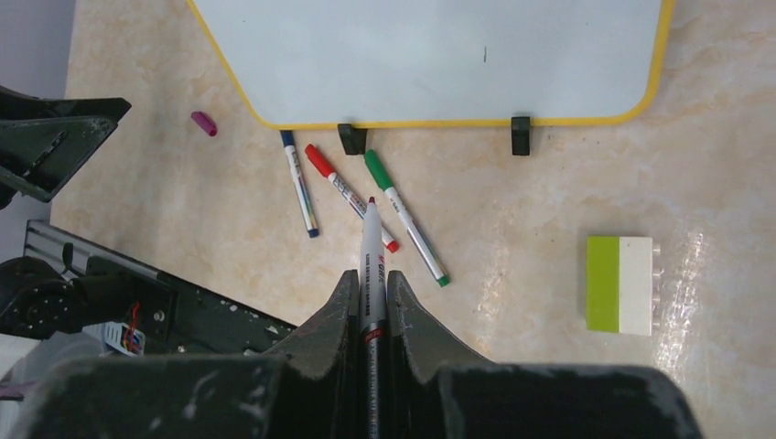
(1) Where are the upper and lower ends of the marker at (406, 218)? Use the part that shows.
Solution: (366, 151) and (445, 285)
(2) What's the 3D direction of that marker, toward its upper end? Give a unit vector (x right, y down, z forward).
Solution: (-0.49, -0.84, 0.25)
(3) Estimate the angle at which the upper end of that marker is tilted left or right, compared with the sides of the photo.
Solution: left by 31°
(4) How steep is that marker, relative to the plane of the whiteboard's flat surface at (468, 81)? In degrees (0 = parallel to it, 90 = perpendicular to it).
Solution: 33°
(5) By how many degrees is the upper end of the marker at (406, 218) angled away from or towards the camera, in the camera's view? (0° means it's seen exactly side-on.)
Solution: away by 14°
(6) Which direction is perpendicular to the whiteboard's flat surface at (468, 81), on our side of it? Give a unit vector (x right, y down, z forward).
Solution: (-0.39, 0.71, -0.59)
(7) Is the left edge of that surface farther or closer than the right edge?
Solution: farther
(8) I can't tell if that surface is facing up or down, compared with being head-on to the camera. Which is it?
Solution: down
